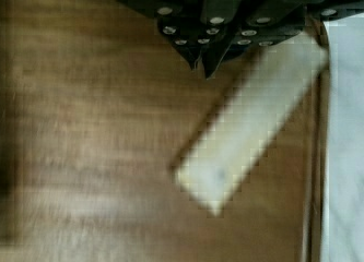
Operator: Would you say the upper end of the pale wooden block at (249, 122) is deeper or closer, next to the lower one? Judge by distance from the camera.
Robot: deeper
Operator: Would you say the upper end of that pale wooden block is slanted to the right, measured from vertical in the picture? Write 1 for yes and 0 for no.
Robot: 1
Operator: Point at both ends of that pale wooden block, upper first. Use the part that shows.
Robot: (310, 35) and (194, 199)
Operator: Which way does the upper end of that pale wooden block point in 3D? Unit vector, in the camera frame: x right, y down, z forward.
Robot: (0.57, -0.80, 0.16)
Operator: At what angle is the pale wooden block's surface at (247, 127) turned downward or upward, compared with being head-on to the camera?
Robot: up by 5°
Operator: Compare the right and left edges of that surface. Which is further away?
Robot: right
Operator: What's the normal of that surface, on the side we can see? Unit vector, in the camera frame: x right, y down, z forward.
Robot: (0.17, -0.08, -0.98)
